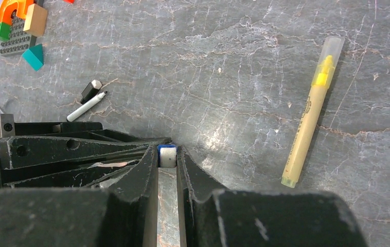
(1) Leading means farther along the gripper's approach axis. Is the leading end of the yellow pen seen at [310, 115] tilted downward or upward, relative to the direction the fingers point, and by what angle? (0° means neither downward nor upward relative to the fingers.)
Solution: up by 41°
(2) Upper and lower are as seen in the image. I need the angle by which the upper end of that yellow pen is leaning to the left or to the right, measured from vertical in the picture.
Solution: right by 18°
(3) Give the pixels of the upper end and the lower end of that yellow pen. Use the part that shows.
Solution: [336, 36] and [287, 186]
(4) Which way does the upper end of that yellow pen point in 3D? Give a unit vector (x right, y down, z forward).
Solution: x=0.30, y=-0.95, z=0.01
